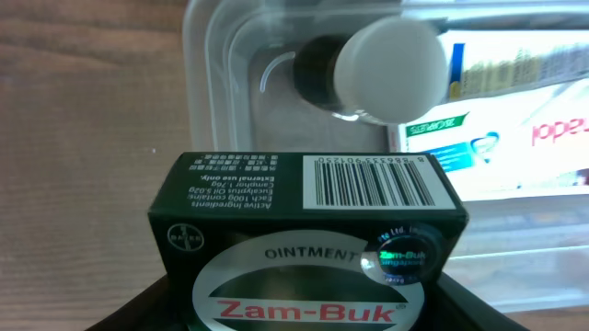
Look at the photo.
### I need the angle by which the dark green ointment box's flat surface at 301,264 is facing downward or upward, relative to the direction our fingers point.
Down by 2 degrees

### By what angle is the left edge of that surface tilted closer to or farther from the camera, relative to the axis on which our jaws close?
0 degrees

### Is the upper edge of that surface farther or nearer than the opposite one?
Nearer

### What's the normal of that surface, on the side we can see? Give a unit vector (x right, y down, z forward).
x=-0.01, y=0.46, z=-0.89

